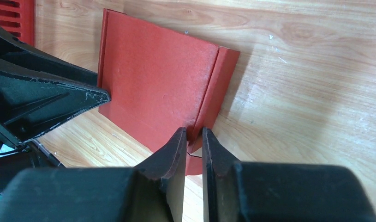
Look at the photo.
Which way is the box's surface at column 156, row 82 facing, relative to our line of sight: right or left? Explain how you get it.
Normal (right, down, forward): [-0.57, 0.16, -0.80]
Result: Left
